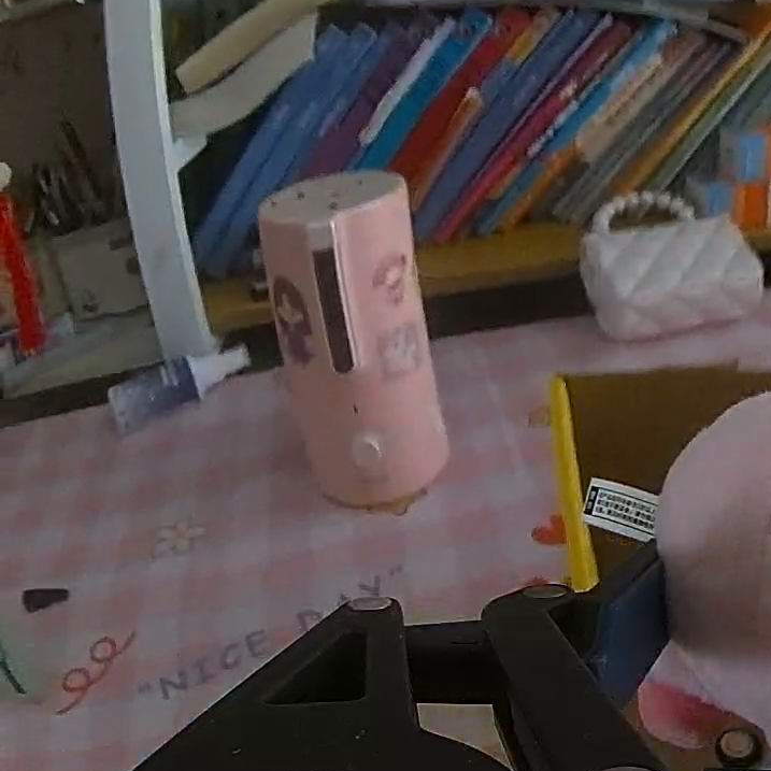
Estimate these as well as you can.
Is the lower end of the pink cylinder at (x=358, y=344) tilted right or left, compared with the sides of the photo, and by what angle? right by 10 deg
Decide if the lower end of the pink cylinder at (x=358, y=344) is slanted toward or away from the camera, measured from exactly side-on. away
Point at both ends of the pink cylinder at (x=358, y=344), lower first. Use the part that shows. (x=395, y=511) and (x=336, y=174)
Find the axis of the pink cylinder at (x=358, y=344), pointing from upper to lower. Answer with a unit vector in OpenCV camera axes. x=0.17, y=0.87, z=0.45
